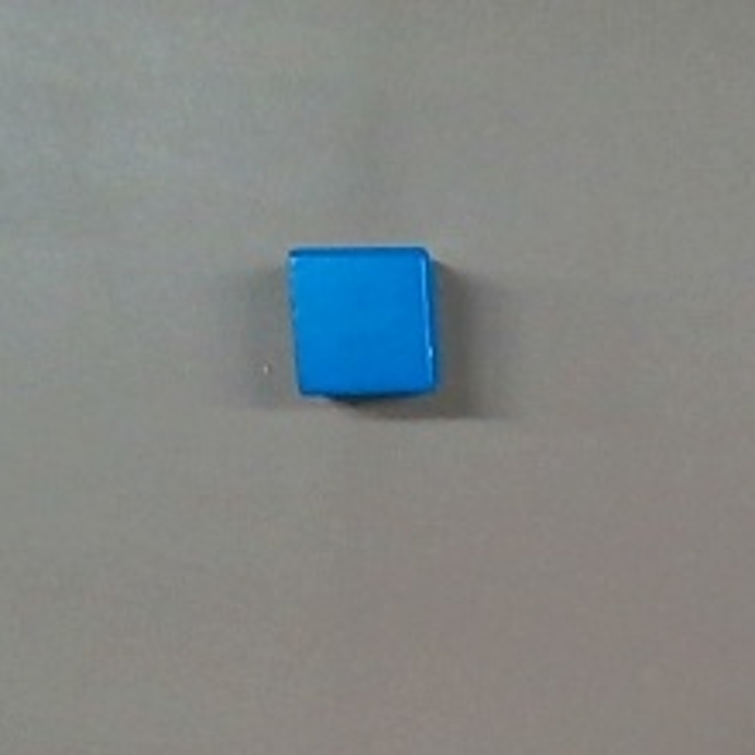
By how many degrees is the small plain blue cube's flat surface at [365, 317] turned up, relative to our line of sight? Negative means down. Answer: -2
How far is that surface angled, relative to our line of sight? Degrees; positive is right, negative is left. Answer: -8
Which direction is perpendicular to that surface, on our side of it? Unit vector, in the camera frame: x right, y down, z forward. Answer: x=-0.12, y=0.08, z=-0.99
